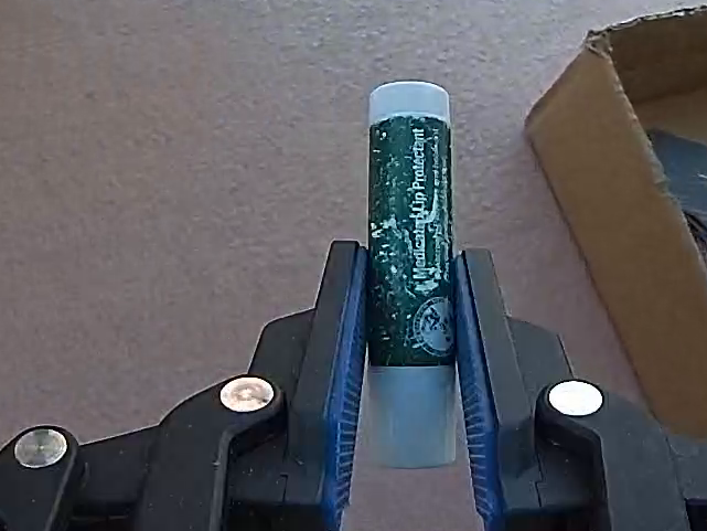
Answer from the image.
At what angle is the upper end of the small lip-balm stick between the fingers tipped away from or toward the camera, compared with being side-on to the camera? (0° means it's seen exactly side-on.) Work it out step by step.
Ends: upper (409, 81); lower (415, 467)
Axis, lower to upper (right, down, forward): (0.01, -0.98, 0.19)
Result: 11 degrees away.
